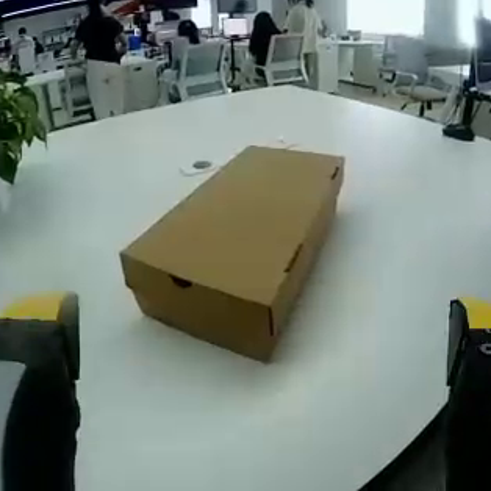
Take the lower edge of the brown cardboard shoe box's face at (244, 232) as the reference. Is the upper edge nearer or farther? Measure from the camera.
farther
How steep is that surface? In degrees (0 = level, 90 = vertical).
0 degrees
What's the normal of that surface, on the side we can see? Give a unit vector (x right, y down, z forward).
(-0.06, -0.78, -0.63)
